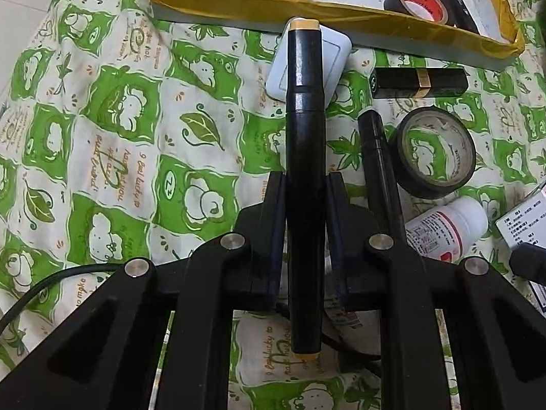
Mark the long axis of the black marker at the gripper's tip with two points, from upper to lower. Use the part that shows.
[303, 18] and [307, 357]
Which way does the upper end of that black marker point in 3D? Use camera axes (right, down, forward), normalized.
(-0.01, -0.99, -0.14)
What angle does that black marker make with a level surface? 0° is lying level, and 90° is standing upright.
16 degrees
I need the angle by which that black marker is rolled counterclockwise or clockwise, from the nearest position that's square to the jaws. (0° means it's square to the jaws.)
1 degree CCW
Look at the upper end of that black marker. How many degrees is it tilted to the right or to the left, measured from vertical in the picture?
1 degree left
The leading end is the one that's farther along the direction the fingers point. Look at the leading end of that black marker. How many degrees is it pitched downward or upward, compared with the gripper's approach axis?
63 degrees up
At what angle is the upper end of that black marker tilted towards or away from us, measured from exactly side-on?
7 degrees towards
